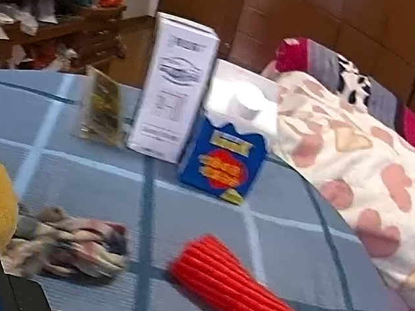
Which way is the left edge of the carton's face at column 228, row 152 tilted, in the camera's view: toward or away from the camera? Toward
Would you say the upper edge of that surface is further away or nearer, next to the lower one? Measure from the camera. Nearer
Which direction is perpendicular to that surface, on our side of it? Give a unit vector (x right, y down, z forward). (0.08, 0.43, -0.90)
